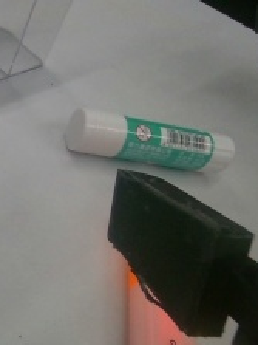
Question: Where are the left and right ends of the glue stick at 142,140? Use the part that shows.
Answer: 67,127 and 232,157

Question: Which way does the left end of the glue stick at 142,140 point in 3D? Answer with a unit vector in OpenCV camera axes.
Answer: (-0.83, -0.16, -0.53)

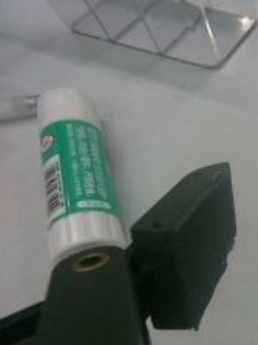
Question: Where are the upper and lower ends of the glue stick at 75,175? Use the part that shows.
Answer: 63,88 and 86,257

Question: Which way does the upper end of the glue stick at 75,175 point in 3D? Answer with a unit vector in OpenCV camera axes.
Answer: (-0.15, -0.73, 0.67)

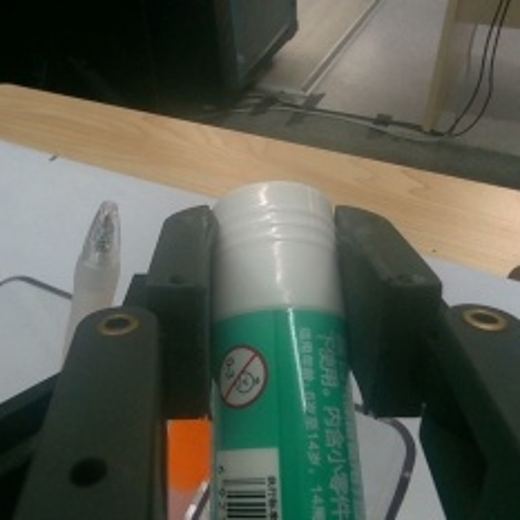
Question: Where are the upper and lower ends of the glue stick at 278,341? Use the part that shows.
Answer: 276,181 and 279,519

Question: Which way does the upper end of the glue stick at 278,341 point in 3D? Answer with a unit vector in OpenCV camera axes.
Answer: (0.01, -0.90, 0.44)

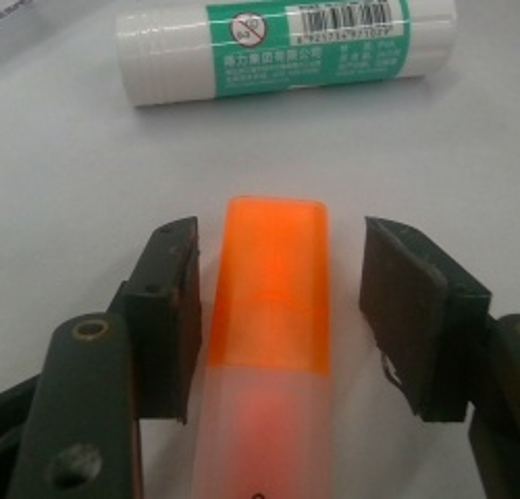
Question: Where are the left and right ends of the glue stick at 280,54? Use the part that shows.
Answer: 120,64 and 453,43

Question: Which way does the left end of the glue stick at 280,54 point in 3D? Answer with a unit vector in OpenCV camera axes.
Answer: (-0.99, 0.10, -0.13)

